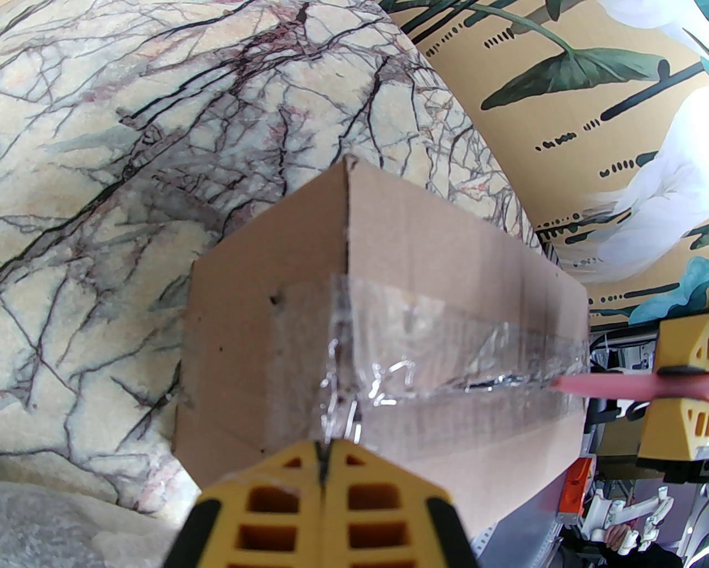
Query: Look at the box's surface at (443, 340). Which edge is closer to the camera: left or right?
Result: Left
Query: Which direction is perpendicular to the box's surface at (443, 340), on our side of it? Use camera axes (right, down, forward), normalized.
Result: x=0.60, y=-0.10, z=-0.80
